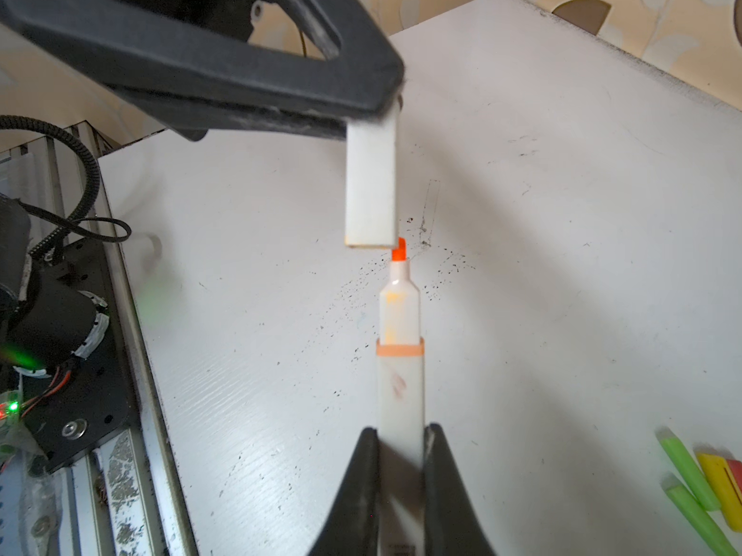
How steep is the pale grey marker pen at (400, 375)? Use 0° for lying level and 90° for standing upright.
24°
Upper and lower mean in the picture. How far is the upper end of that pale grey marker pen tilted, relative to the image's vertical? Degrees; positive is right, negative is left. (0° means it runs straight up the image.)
0
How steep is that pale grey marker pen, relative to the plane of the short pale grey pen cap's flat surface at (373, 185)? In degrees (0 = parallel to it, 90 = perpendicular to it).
6°
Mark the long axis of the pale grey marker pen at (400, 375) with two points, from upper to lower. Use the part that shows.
(399, 237) and (401, 555)
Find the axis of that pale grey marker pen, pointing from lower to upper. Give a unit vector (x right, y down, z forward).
(0.01, -1.00, 0.09)
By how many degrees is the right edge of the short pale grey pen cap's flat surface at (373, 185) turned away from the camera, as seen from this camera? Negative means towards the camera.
-8
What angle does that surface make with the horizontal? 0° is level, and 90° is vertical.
29°
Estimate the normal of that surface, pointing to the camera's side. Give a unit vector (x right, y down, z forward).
(-0.14, 0.01, -0.99)
